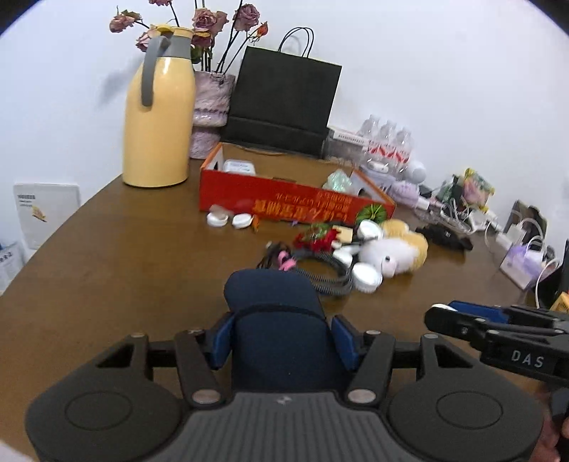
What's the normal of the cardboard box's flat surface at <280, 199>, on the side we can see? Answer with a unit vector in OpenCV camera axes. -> x=0.10, y=0.51, z=-0.85
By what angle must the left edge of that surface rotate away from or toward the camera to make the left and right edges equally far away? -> Turn it away from the camera by 5 deg.
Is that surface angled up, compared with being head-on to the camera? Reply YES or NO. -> NO
